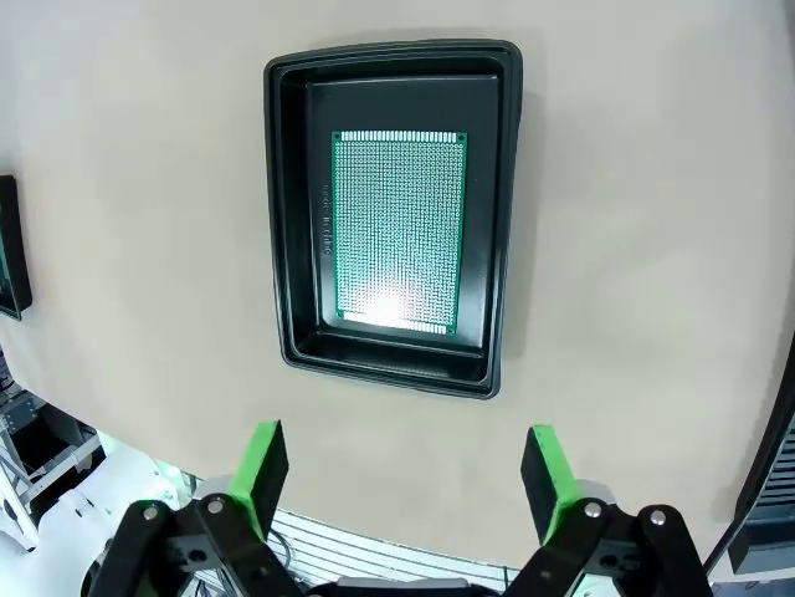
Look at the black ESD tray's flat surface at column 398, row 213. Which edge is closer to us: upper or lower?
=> upper
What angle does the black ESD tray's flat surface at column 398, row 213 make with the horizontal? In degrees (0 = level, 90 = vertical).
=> 1°
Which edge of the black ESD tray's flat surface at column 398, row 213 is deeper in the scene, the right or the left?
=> left
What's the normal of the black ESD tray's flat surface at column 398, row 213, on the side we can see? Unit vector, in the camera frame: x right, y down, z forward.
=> [-0.30, 0.33, -0.90]
